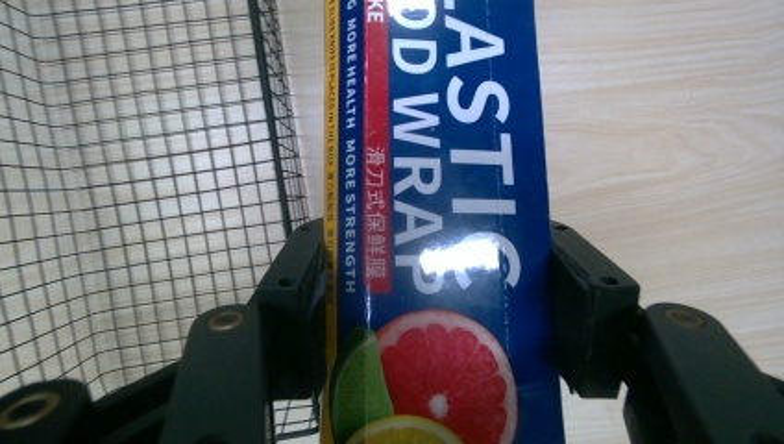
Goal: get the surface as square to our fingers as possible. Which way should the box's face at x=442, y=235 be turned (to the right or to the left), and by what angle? Turn it left by 8 deg.
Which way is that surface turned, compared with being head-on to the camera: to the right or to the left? Right.
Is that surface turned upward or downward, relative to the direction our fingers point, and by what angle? Up by 29 deg.
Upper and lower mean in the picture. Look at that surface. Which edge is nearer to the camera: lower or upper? Lower.
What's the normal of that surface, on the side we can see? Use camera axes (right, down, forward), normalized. (0.13, -0.19, -0.97)
